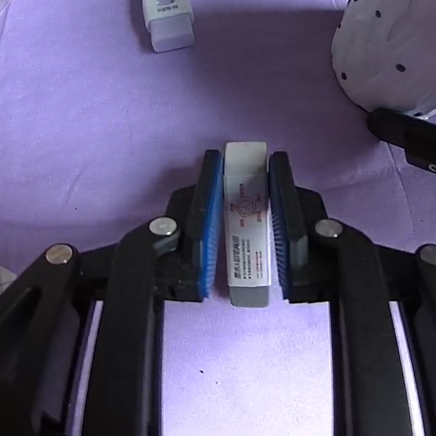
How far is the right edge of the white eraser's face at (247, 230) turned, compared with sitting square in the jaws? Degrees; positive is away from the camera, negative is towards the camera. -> 2
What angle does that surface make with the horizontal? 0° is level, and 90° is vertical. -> 6°
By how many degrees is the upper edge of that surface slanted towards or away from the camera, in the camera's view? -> 5° towards
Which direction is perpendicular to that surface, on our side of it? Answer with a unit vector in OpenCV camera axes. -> x=-0.05, y=0.05, z=-1.00
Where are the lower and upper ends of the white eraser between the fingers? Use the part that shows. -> (248, 307) and (246, 141)
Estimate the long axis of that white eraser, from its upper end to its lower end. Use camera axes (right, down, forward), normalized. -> x=0.00, y=1.00, z=0.05
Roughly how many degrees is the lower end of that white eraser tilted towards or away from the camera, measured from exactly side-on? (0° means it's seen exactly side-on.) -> 4° away
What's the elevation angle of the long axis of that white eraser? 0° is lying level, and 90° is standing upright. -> 6°
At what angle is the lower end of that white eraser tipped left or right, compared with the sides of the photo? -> 1° right
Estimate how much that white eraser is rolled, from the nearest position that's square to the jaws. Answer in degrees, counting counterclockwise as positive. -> 1
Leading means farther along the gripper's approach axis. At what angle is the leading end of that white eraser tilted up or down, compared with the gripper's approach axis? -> 54° up
